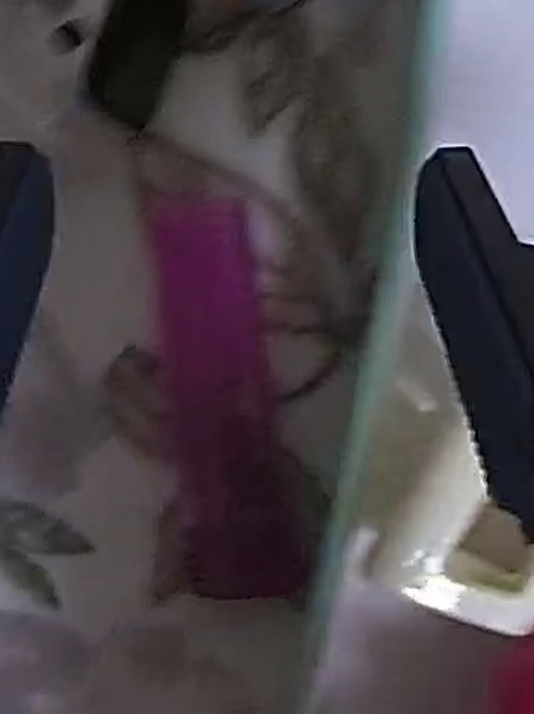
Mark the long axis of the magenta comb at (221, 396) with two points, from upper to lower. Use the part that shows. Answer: (198, 187) and (246, 601)
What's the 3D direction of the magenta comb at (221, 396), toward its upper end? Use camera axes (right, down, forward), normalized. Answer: [-0.12, -0.99, 0.01]
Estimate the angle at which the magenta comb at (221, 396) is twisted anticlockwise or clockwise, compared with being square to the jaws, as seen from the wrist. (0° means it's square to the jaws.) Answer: Anticlockwise by 9°.
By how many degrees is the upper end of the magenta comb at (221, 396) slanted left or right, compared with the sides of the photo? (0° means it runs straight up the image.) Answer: Left by 7°.
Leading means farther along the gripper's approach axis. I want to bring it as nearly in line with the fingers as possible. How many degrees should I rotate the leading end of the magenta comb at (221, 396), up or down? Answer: Turn it down by 47°.
